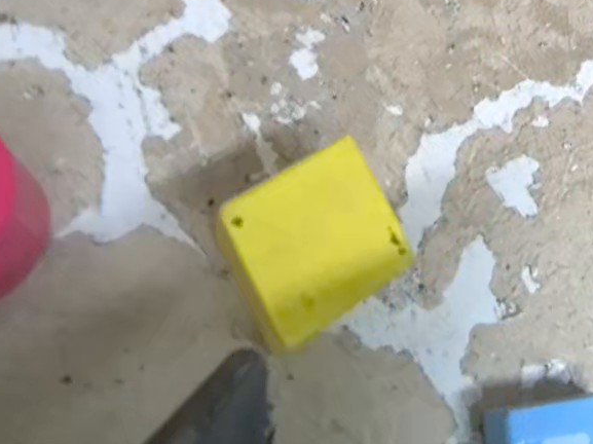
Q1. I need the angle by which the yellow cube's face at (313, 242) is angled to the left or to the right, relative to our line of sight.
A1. 7 deg right

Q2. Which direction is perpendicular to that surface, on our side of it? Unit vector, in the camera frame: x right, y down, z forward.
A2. (0.09, -0.15, -0.98)

